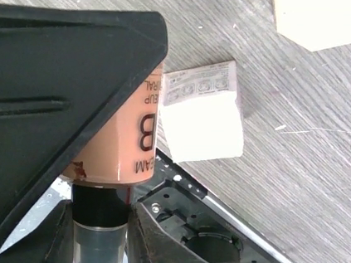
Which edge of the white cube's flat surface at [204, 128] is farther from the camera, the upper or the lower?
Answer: Lower.
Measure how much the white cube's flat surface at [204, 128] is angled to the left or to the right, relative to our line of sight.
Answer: 2° left.
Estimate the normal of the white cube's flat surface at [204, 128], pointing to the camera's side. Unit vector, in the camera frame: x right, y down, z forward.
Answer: (-0.08, 0.59, -0.81)
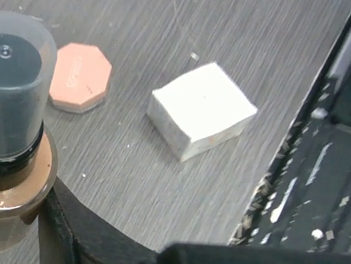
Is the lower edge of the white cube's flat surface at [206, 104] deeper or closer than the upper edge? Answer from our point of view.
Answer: Closer.
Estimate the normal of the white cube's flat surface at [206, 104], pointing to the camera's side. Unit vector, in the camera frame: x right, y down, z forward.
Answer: (0.14, -0.34, -0.93)
